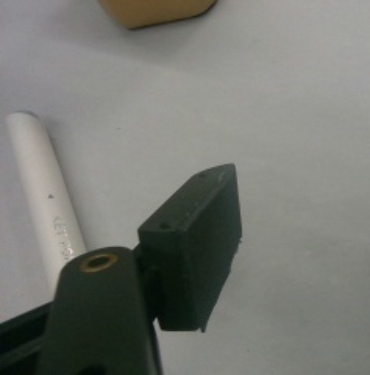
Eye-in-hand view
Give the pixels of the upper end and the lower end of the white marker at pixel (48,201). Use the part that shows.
(22,112) and (72,285)
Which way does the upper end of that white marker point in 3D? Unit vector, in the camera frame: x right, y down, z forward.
x=-0.35, y=-0.70, z=0.62
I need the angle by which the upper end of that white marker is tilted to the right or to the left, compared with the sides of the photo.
Left by 16°
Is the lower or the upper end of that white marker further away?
Upper
